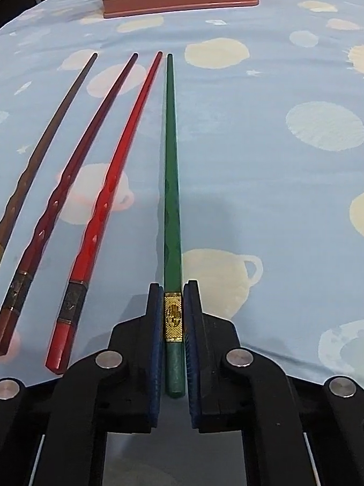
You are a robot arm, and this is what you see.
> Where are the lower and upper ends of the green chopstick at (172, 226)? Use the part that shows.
(175, 397) and (169, 53)
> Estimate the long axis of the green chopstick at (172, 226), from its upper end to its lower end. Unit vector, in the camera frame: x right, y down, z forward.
(0.03, 0.82, -0.57)
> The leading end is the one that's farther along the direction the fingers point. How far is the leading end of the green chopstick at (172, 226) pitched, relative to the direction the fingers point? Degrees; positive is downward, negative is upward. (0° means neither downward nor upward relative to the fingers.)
-35
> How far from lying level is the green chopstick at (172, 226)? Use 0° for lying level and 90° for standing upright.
3°
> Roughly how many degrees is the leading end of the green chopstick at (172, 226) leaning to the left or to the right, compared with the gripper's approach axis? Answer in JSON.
{"direction": "left", "degrees": 1}
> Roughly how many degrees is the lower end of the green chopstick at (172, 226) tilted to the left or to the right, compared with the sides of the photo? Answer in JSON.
{"direction": "right", "degrees": 1}
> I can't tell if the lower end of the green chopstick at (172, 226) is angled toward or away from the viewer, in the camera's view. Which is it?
Toward
